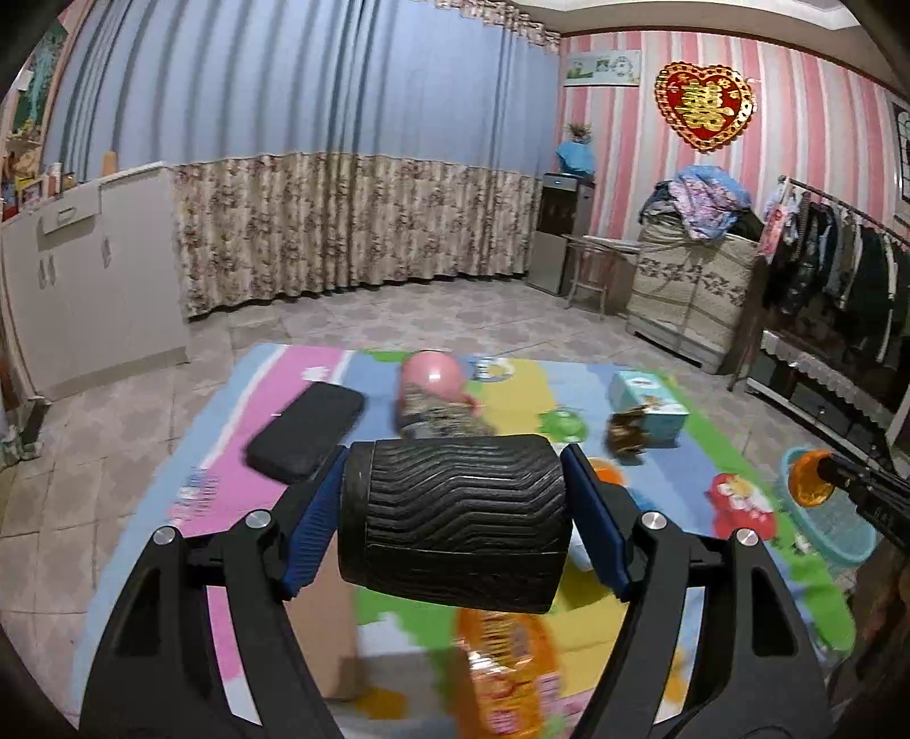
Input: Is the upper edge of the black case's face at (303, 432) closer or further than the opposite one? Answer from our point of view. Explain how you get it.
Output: Normal (right, down, forward): x=0.15, y=-0.86, z=-0.48
Result: Further.
